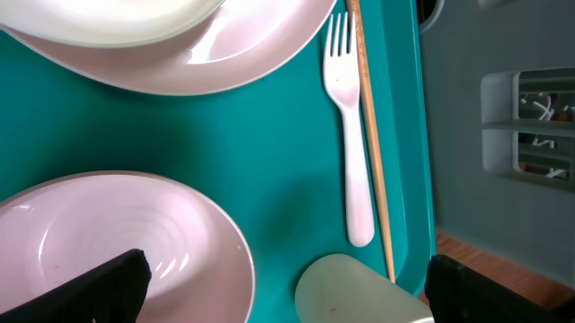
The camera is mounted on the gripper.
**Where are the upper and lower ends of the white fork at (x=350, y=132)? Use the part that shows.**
(x=335, y=14) and (x=365, y=246)

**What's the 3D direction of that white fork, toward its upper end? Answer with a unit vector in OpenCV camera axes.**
(-0.18, -0.95, -0.26)

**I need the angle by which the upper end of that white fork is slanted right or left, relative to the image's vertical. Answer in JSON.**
{"direction": "left", "degrees": 7}

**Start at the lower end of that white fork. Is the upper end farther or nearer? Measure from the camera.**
Nearer

